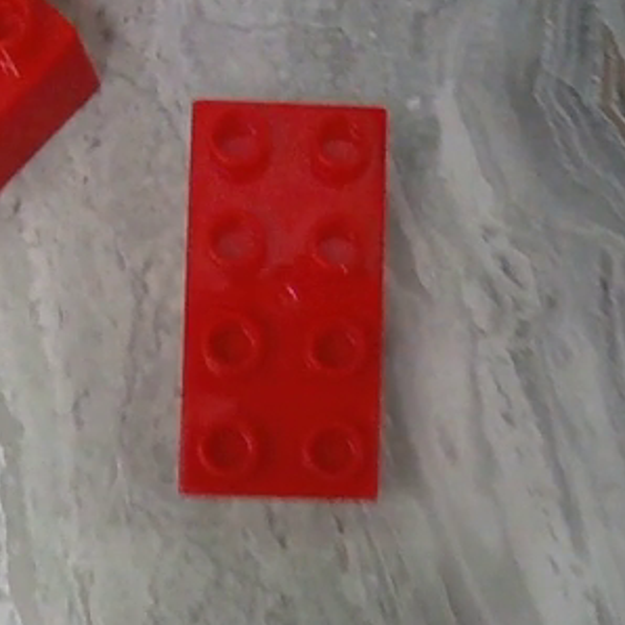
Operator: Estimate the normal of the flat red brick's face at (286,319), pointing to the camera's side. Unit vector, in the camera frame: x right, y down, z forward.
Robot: x=0.09, y=-0.19, z=-0.98
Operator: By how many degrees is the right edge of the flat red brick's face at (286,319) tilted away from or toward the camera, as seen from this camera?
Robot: away by 3 deg
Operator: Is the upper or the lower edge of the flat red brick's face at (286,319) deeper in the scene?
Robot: upper
